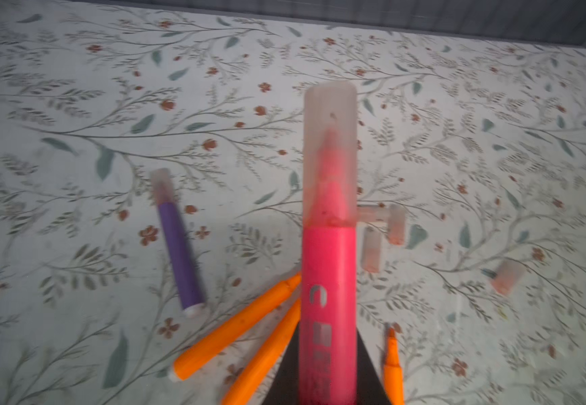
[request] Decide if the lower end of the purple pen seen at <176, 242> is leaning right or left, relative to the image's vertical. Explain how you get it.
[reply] Ends: lower <195, 315>; upper <157, 169>
Result: Right
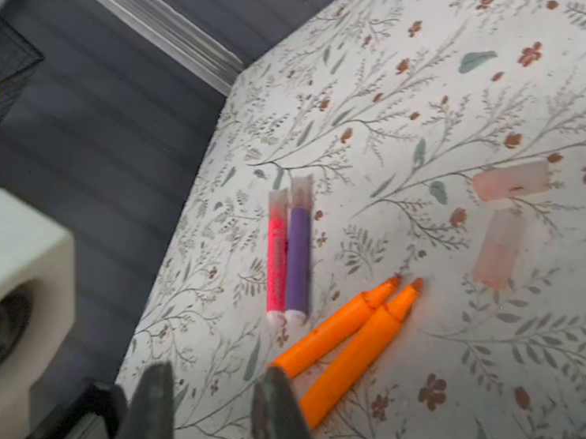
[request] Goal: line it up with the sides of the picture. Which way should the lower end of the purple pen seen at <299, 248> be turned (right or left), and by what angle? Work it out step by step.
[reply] Ends: lower <296, 325>; upper <301, 176>
Result: Turn it right by 2 degrees
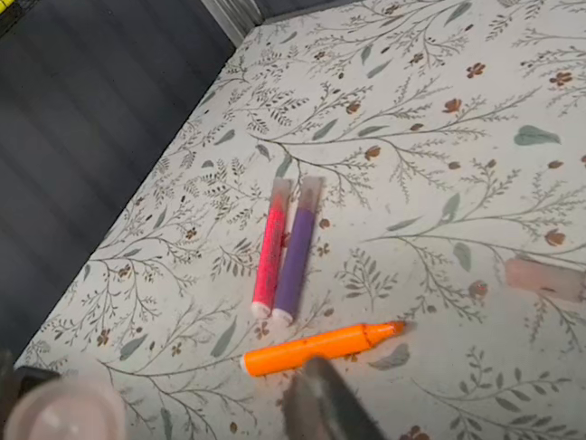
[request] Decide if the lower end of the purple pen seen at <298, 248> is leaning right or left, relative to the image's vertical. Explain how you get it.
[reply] Ends: lower <282, 325>; upper <314, 175>
Result: Left
